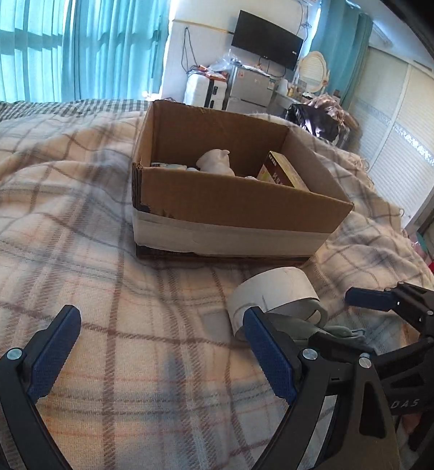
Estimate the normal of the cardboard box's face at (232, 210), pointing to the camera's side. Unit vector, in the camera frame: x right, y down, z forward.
(0.18, 0.72, -0.67)

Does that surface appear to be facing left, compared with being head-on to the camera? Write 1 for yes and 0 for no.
0

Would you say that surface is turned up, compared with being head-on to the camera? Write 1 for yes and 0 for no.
0

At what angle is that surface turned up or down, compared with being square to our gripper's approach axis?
34° down.

